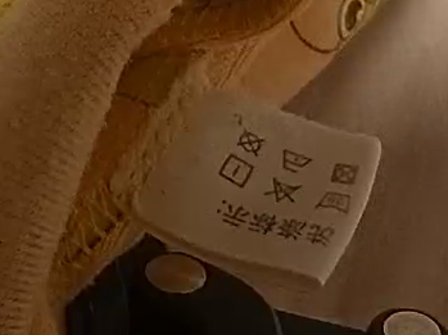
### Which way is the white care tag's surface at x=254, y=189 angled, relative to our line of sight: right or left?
right

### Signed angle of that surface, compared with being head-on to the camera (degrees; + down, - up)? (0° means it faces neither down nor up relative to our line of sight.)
0

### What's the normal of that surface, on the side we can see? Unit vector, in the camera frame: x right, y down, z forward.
(0.28, -0.03, -0.96)

